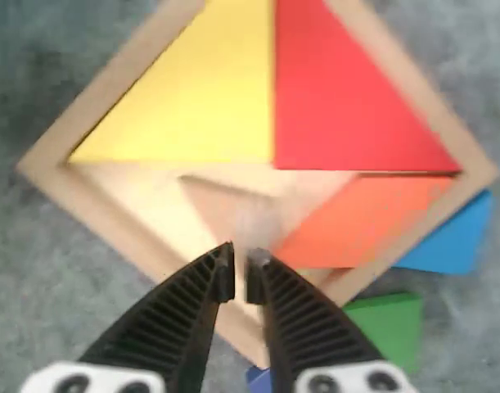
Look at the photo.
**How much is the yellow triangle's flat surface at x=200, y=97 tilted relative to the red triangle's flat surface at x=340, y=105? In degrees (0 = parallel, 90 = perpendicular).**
1°

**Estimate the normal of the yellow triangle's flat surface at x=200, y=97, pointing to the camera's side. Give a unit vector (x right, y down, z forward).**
x=0.04, y=0.27, z=-0.96

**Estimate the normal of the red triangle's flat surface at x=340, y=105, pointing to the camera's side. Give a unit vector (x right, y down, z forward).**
x=0.05, y=0.26, z=-0.96

